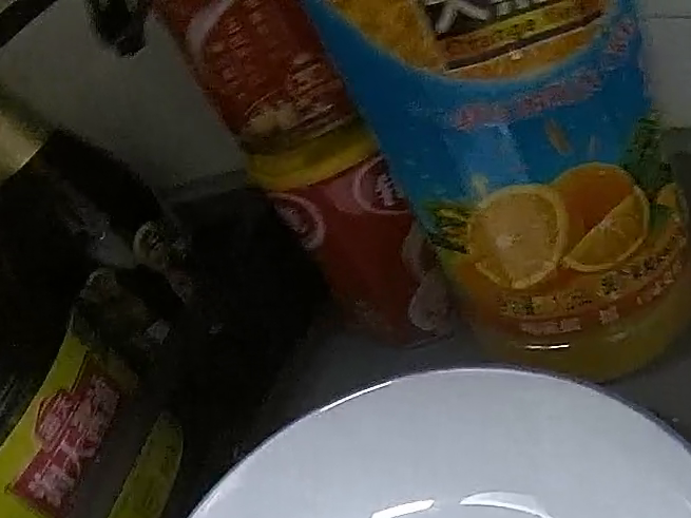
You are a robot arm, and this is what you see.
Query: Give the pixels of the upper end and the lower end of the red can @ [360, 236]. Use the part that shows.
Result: [293, 129] and [426, 345]
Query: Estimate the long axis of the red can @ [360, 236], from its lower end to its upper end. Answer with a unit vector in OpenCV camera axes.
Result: [-0.45, -0.70, -0.55]
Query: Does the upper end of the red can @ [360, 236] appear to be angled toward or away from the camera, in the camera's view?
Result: Toward the camera.
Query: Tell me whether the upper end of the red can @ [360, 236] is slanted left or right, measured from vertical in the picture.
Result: Left.
